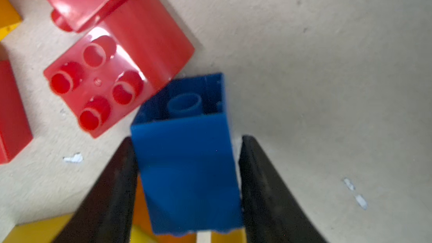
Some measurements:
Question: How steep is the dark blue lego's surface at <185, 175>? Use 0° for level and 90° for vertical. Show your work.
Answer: Normal (right, down, forward): (-0.01, 0.49, -0.87)
Up: (0.00, 0.51, -0.86)
Result: 2 degrees.

